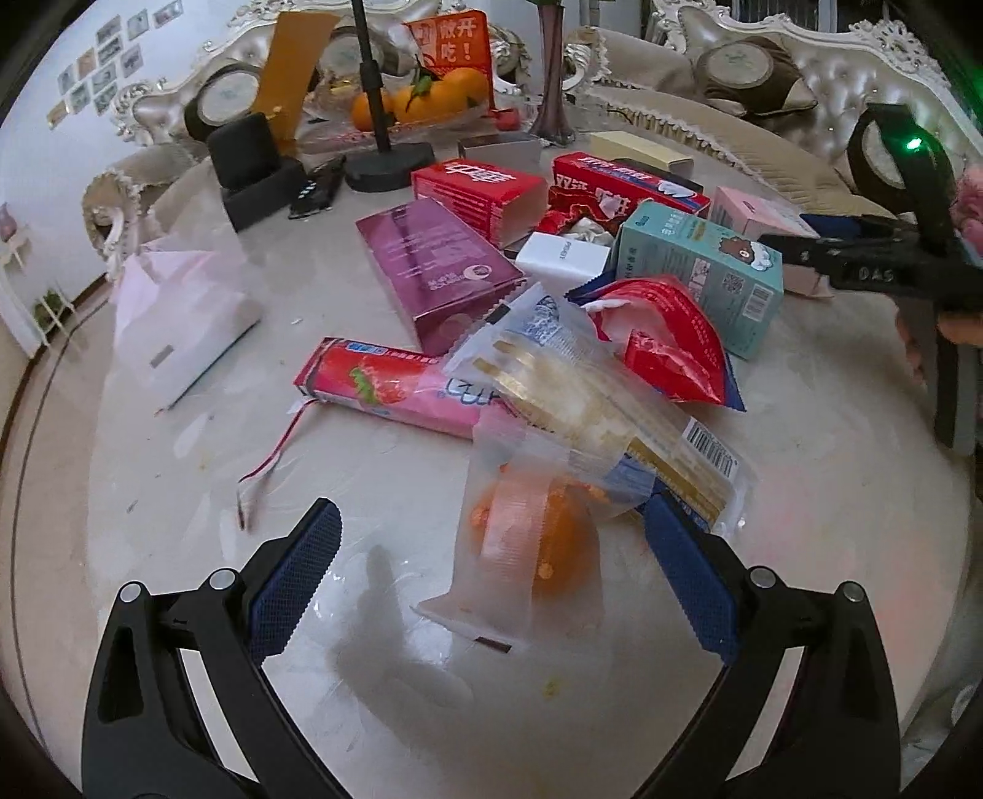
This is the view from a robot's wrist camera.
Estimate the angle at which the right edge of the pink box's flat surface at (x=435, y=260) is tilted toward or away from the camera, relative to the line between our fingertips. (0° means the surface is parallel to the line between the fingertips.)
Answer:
Toward the camera by 4 degrees.
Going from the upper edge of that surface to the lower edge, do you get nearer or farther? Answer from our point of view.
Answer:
Nearer.
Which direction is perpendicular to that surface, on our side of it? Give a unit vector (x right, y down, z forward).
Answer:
[-0.06, -0.59, -0.80]
